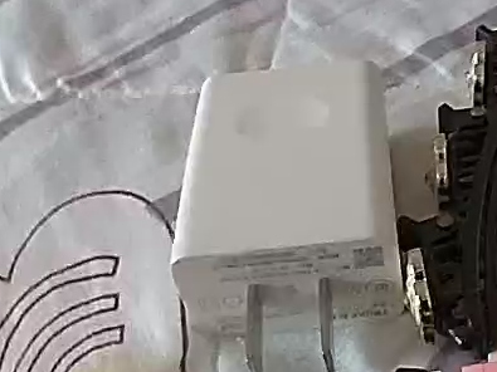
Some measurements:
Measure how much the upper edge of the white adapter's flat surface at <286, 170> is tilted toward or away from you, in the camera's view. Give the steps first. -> Normal (right, down, forward): (-0.24, -0.70, -0.67)
Result: 47° away from me
